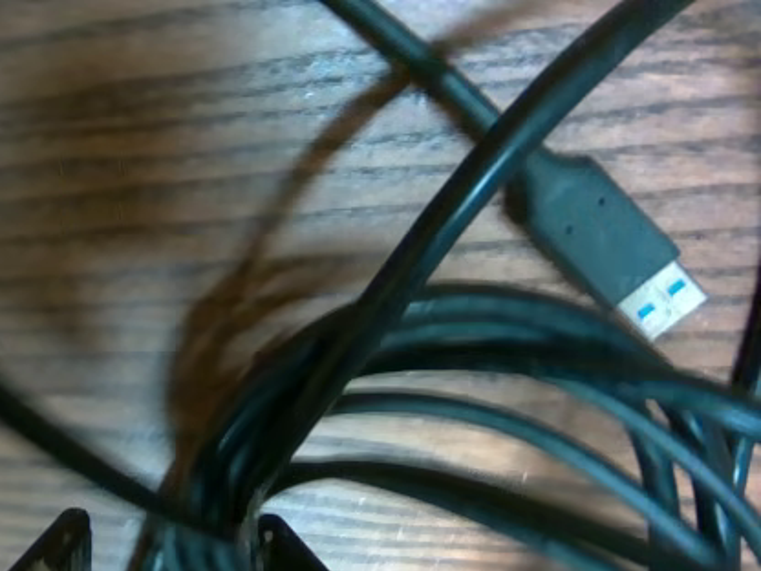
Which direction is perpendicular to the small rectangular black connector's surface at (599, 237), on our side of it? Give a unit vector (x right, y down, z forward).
(0.28, 0.25, -0.93)

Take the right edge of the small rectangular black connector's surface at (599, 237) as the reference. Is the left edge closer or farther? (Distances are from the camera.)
closer

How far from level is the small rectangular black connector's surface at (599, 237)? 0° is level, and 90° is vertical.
2 degrees

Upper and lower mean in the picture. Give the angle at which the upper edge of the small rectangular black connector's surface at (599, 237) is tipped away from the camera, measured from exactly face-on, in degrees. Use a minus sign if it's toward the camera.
-13

